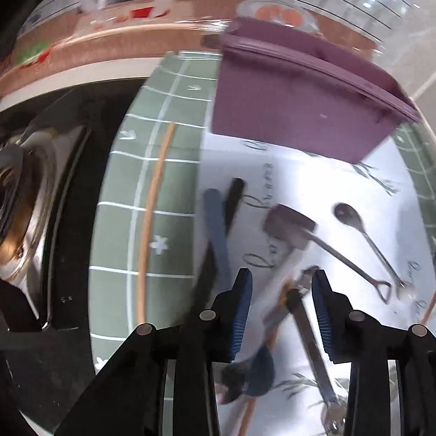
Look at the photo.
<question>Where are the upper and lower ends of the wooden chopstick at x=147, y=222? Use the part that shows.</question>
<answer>x=172, y=122 and x=141, y=325</answer>
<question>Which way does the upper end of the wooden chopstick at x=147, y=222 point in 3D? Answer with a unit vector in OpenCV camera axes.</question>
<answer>[0.05, -0.93, 0.37]</answer>
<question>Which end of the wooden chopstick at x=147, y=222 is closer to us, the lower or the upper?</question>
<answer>Lower.</answer>
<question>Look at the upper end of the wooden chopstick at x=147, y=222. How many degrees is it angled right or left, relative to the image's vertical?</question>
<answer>9 deg right.</answer>
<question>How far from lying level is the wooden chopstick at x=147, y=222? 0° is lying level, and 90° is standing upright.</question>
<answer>0 deg.</answer>
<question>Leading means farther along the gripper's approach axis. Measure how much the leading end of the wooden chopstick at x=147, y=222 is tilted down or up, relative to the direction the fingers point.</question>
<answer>53 deg up.</answer>
